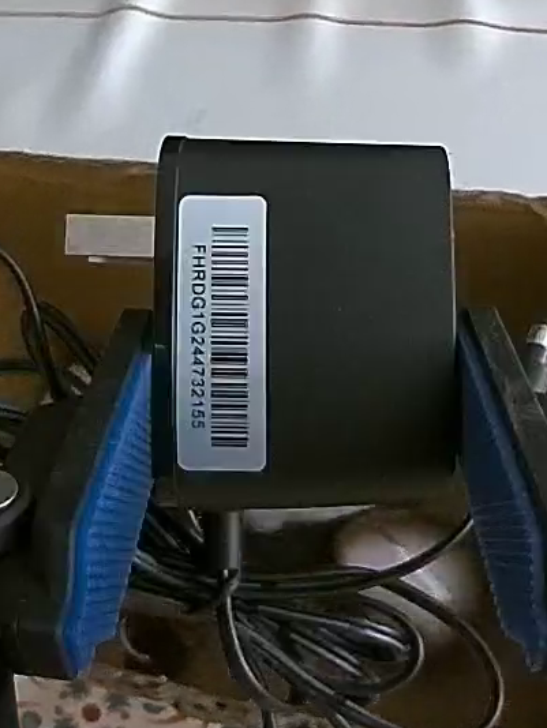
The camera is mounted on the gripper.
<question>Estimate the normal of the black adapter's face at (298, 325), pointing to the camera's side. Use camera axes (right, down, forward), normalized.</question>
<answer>[0.01, -0.09, -1.00]</answer>
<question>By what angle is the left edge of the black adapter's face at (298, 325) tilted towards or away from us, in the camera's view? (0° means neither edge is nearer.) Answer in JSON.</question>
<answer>{"direction": "towards", "degrees": 2}</answer>
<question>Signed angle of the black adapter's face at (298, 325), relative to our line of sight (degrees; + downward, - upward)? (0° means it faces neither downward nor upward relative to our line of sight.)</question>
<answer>-8</answer>
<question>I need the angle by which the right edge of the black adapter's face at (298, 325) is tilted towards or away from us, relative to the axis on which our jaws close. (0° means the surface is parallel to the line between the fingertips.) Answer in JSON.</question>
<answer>{"direction": "away", "degrees": 2}</answer>
